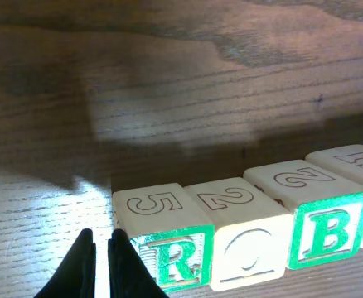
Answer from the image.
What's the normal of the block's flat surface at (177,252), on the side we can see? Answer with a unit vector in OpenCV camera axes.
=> (0.42, 0.30, -0.85)
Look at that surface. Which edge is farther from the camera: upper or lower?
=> the lower edge
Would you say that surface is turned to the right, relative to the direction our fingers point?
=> yes
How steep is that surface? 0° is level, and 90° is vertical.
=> 2 degrees
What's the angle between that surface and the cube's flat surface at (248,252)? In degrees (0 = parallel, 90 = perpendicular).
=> 1 degree
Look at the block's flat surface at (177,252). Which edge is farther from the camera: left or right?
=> the right edge
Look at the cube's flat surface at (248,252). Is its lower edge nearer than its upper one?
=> no
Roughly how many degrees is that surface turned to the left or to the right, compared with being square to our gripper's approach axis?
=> 8 degrees to the right
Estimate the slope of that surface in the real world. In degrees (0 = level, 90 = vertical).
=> 1 degree
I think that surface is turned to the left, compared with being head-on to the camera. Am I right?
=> no
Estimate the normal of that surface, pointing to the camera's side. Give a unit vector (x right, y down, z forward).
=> (0.41, 0.32, -0.86)
